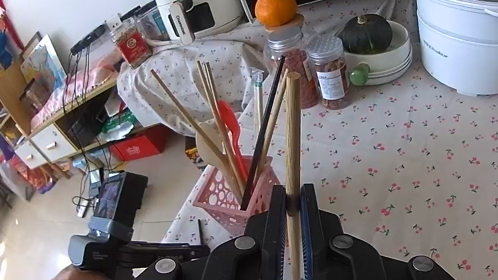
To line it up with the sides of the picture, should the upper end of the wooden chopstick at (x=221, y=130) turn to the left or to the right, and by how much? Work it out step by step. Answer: Ends: upper (x=201, y=59); lower (x=246, y=200)
Result: turn it to the right by 18 deg
